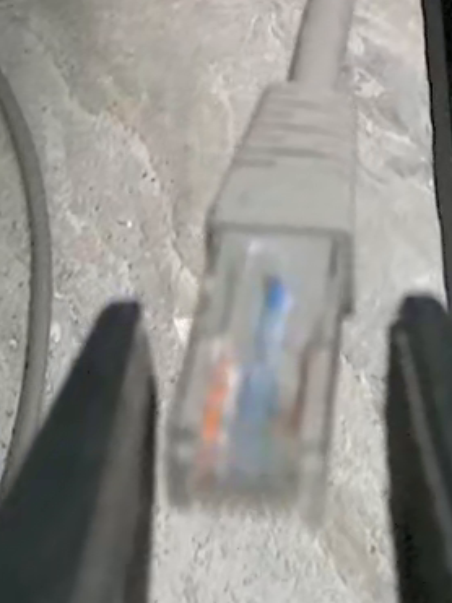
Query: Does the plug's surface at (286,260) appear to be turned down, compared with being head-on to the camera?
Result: No.
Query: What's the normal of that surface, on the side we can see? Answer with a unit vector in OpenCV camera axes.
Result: x=0.04, y=-0.75, z=-0.66
